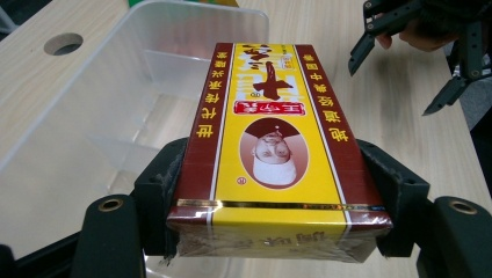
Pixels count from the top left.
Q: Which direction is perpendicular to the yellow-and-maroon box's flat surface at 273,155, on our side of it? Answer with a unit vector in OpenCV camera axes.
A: x=0.02, y=-0.72, z=-0.70
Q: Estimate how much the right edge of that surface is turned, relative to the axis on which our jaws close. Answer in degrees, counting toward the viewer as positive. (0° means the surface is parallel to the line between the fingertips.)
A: -1
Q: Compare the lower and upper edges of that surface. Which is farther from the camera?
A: upper
